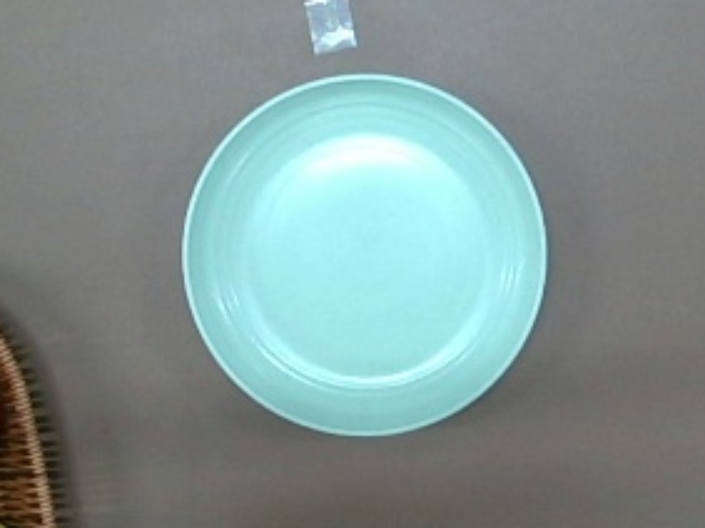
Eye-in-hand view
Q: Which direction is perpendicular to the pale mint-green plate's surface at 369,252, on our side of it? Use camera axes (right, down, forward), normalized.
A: (-0.05, 0.09, -1.00)
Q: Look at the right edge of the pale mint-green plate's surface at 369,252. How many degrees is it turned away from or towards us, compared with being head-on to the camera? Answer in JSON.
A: {"direction": "towards", "degrees": 2}
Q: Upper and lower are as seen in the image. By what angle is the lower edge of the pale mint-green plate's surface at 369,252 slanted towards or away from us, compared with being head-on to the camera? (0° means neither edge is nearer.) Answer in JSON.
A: {"direction": "away", "degrees": 4}
